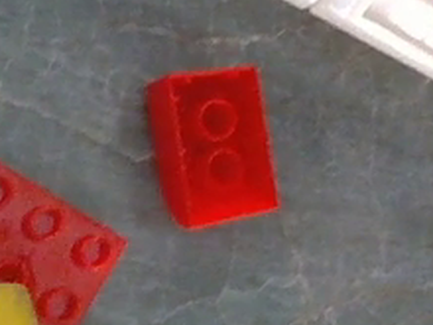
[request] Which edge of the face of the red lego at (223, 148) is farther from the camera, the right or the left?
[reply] the right edge
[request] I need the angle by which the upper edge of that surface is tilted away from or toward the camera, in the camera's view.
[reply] away from the camera by 4 degrees
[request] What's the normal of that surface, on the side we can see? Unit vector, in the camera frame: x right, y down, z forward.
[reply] (0.34, -0.05, -0.94)
